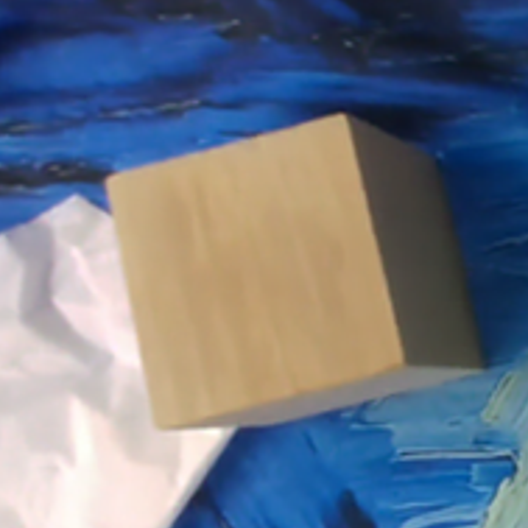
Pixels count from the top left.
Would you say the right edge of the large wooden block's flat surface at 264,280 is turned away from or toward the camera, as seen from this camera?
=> toward the camera
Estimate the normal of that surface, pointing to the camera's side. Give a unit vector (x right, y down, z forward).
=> (-0.44, -0.11, -0.89)
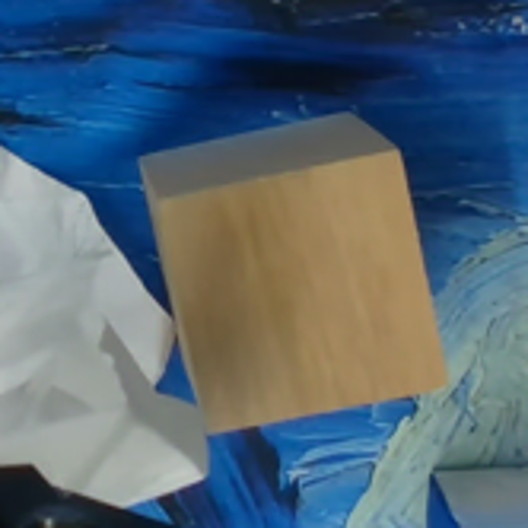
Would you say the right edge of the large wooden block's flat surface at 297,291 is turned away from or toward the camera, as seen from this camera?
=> away from the camera
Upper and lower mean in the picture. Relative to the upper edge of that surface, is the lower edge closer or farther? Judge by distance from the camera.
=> farther
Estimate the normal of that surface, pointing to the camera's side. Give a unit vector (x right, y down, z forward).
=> (0.16, 0.25, -0.95)
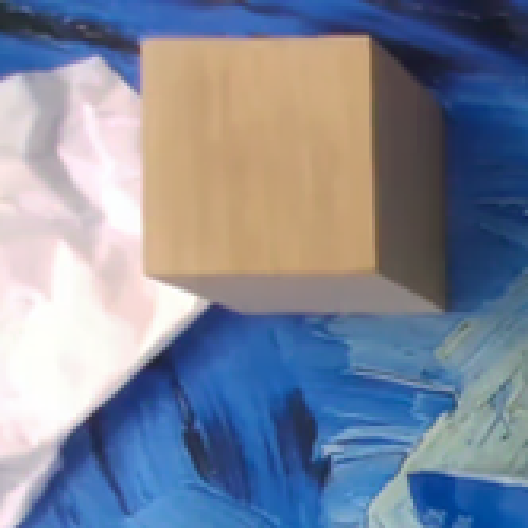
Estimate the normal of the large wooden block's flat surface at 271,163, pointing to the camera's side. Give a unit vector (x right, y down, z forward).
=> (-0.38, -0.18, -0.91)
